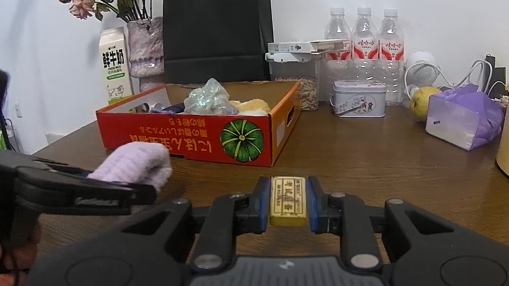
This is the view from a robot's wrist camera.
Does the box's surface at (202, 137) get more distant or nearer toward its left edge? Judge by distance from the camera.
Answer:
More distant
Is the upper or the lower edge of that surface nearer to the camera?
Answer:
Upper
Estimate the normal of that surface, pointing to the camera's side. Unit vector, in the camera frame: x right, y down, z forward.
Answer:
[-0.30, 0.44, -0.84]
